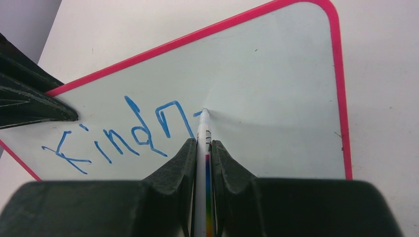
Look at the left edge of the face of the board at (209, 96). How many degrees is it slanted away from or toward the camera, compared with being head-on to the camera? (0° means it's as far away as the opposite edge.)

away from the camera by 6 degrees

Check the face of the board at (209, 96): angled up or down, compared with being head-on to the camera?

down

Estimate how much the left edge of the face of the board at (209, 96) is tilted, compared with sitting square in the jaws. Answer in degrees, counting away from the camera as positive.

6

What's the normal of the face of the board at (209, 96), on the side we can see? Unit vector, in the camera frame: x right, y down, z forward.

x=-0.09, y=0.48, z=-0.87

